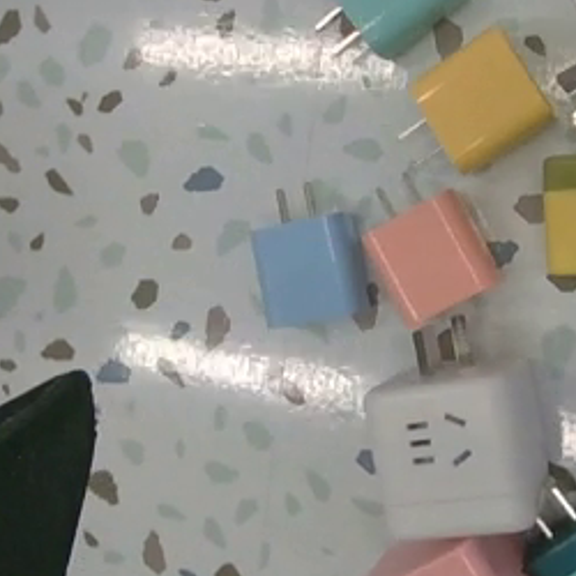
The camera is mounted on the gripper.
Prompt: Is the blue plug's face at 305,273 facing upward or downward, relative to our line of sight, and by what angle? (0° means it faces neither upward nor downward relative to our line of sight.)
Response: down by 3°

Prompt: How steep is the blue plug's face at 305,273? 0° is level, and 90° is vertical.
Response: 1°

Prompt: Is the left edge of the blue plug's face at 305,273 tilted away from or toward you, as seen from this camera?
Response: away

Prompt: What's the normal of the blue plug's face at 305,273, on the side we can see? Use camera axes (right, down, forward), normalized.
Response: x=-0.40, y=0.07, z=-0.92

